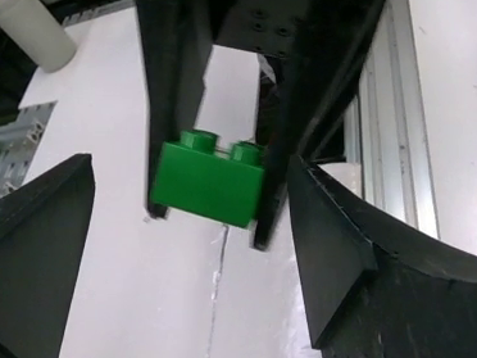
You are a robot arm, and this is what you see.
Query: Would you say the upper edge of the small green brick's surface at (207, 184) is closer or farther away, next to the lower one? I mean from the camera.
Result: Closer
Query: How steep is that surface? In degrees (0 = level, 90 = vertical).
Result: 44 deg
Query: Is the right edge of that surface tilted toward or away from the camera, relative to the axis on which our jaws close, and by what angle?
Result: 11 deg toward
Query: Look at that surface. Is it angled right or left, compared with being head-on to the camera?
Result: Left
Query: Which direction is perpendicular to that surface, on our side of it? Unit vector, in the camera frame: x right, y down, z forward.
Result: (-0.13, 0.18, -0.98)
